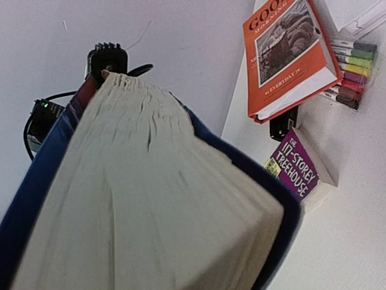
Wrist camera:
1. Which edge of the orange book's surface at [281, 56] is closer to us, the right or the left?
Right.
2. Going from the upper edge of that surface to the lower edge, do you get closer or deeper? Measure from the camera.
Closer.
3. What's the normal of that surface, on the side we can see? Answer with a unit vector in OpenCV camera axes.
x=-0.85, y=-0.34, z=-0.39
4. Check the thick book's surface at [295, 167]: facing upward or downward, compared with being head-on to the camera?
Up.
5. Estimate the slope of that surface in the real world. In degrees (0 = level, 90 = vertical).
5°.
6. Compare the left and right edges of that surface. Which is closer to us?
Right.
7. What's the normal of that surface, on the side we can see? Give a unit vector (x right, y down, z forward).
x=-0.92, y=-0.27, z=-0.29
